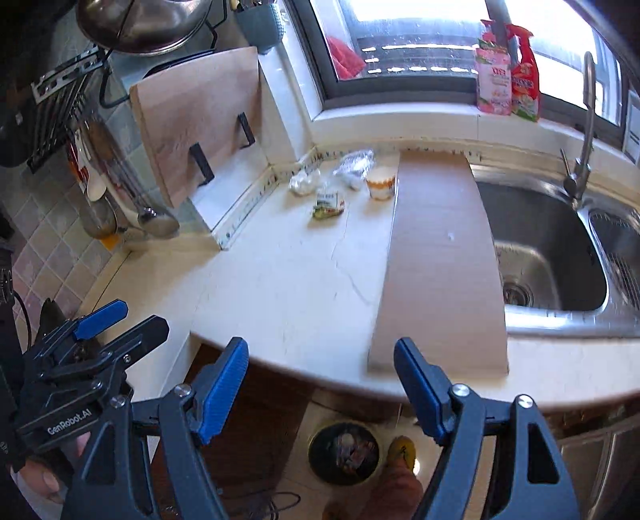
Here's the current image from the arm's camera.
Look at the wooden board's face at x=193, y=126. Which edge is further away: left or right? Right.
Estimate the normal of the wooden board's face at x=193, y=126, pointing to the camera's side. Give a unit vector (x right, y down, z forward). [0.94, 0.31, -0.14]
